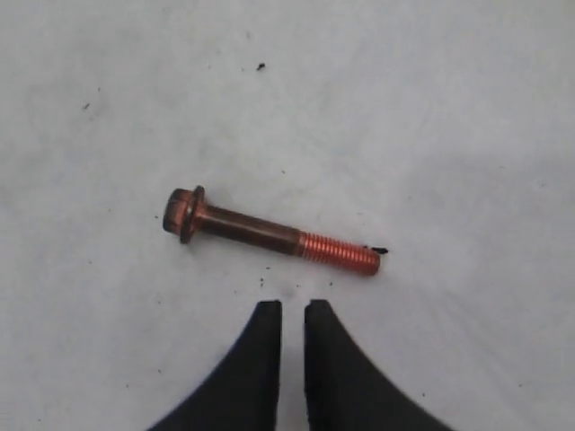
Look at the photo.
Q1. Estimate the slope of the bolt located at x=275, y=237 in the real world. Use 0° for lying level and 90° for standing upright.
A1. 3°

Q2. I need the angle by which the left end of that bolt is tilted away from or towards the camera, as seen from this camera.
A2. towards the camera by 2°

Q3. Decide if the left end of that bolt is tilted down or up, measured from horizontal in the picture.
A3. up

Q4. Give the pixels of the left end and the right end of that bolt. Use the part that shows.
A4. x=165, y=209 and x=384, y=265

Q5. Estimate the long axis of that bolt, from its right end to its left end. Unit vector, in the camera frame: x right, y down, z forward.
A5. x=-0.97, y=-0.25, z=-0.05

